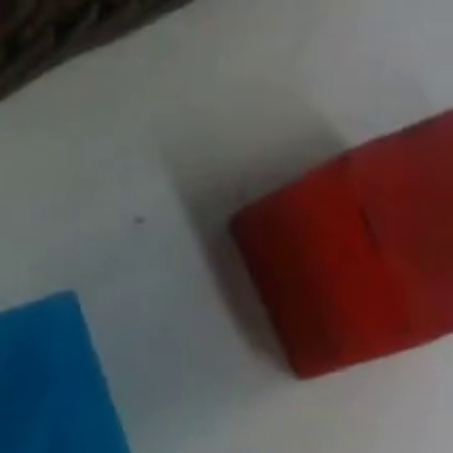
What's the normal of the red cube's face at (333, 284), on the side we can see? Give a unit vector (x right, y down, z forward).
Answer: x=-0.74, y=0.29, z=-0.61
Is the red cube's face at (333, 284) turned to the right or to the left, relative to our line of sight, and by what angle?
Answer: 47 degrees to the left
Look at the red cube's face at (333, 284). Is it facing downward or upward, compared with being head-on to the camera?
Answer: downward
